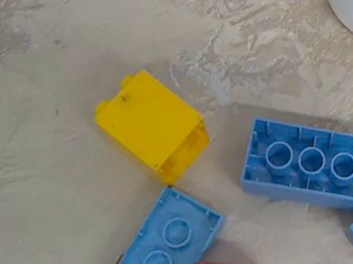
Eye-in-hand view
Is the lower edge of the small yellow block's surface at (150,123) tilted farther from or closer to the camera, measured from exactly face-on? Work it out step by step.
Normal (right, down, forward): (-0.15, -0.36, -0.92)
Result: closer to the camera
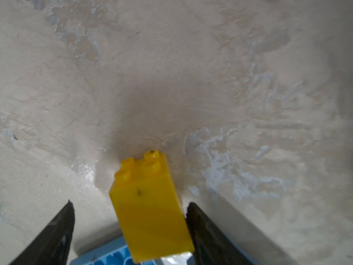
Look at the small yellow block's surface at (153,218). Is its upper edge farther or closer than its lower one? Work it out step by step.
Normal (right, down, forward): (0.12, 0.17, -0.98)
Result: closer
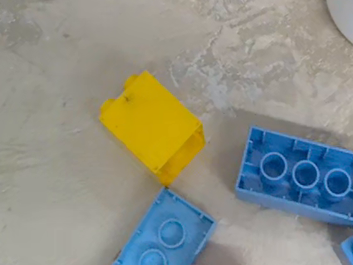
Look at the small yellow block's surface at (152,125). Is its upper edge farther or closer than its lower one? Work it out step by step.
Normal (right, down, forward): (-0.11, -0.32, -0.94)
Result: farther
